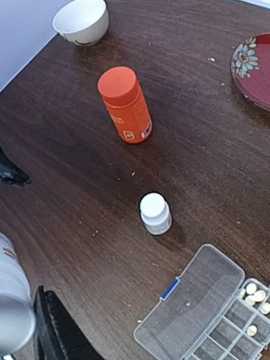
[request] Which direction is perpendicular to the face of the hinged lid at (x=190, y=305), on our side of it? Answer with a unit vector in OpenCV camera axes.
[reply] x=-0.22, y=-0.44, z=-0.87
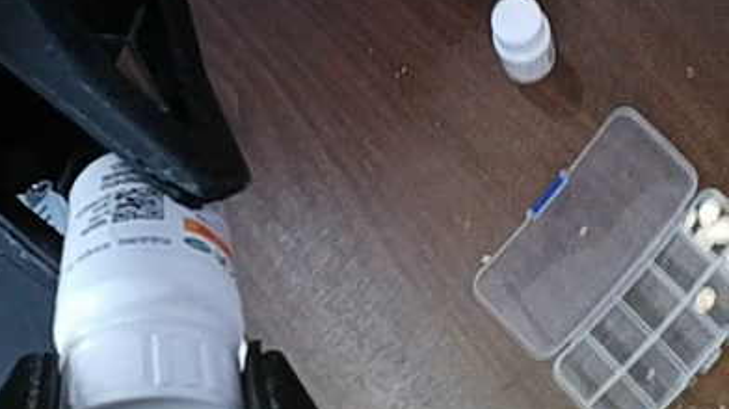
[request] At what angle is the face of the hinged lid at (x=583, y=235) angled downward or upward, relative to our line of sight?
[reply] up by 5°
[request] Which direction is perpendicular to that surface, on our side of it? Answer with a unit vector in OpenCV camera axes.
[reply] x=-0.35, y=-0.15, z=-0.92
